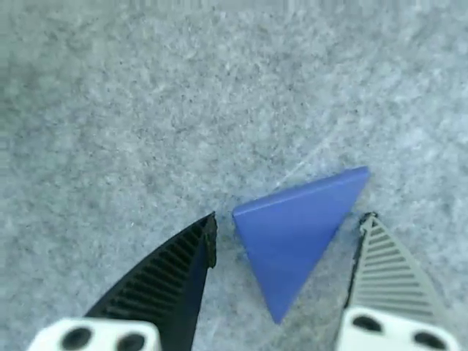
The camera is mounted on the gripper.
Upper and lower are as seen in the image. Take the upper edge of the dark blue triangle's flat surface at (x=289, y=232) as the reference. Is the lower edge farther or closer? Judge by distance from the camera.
farther
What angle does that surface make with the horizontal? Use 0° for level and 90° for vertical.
3 degrees
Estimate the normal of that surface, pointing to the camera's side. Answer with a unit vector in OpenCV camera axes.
[-0.07, 0.27, -0.96]
